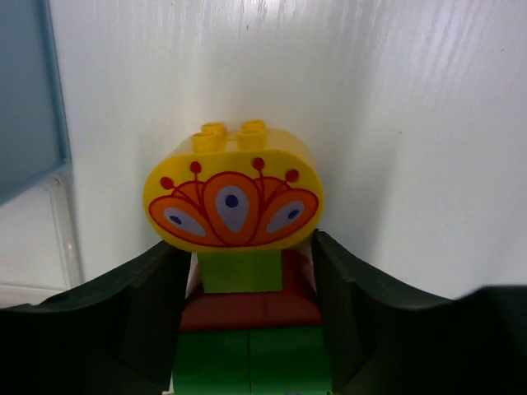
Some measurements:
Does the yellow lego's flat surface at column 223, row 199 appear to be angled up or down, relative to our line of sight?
down
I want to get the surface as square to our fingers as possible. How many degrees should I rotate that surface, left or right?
turn it 2 degrees right
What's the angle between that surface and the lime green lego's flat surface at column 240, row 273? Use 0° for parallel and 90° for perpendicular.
3 degrees
